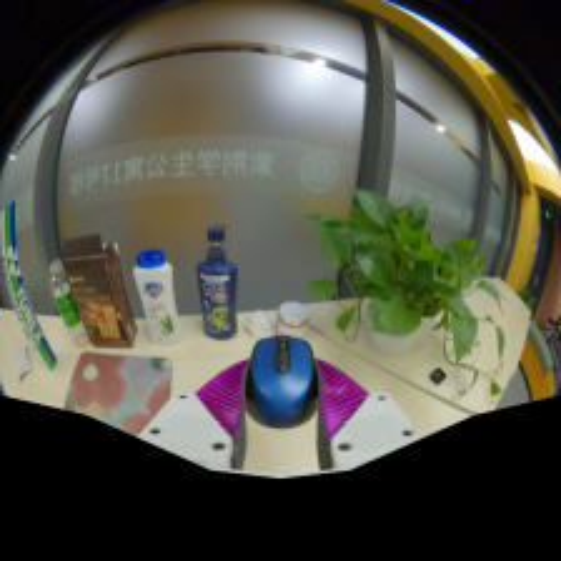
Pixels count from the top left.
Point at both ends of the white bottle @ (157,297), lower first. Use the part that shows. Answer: (169,342) and (149,250)
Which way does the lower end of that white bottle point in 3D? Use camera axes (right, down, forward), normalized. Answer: [-0.07, 0.90, 0.43]
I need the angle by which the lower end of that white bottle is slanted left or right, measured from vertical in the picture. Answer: 12 degrees right.
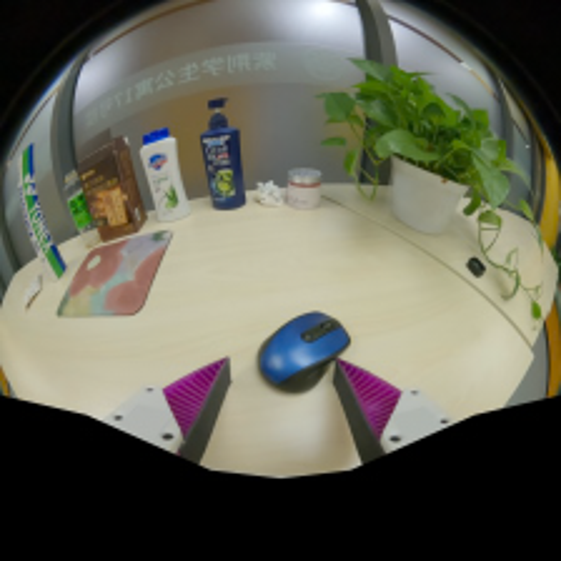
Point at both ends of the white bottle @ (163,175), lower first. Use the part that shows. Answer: (175,220) and (155,131)
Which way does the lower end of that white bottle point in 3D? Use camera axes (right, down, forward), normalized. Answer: [0.04, 0.72, 0.69]
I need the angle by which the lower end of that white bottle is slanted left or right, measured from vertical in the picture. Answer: 13 degrees right.
